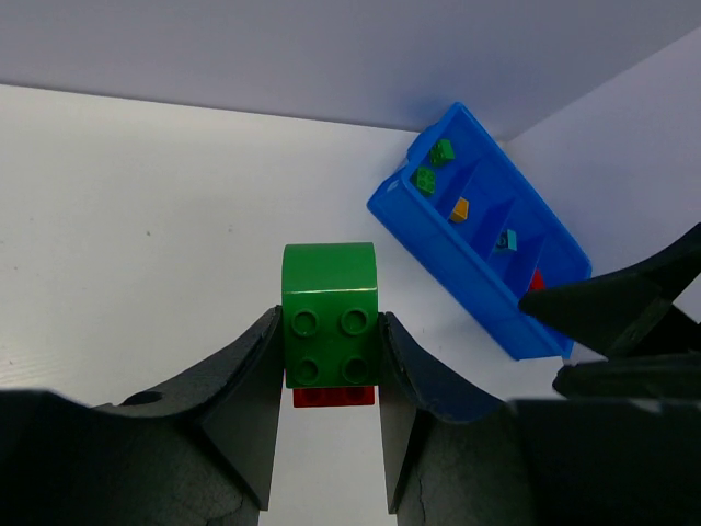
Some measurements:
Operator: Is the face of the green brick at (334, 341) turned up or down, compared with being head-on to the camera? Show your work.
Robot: Normal (right, down, forward): (0.07, 0.17, -0.98)
Result: Down
